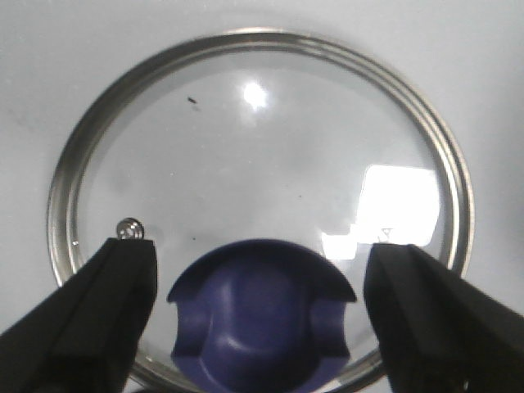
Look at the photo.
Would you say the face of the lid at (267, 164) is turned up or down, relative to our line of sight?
down

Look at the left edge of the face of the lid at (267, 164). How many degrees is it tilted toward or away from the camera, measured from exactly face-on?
toward the camera by 2°

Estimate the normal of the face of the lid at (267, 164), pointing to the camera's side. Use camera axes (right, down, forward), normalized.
(0.02, 0.36, -0.93)

